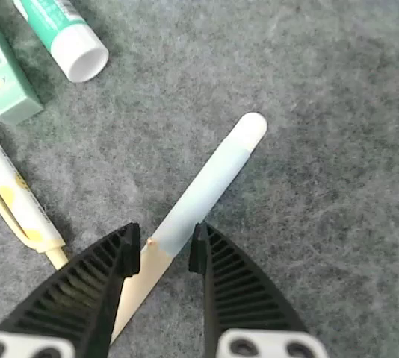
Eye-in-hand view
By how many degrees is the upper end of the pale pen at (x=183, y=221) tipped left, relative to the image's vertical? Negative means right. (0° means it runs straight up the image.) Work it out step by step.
Ends: upper (x=258, y=113); lower (x=103, y=337)
Result: -35
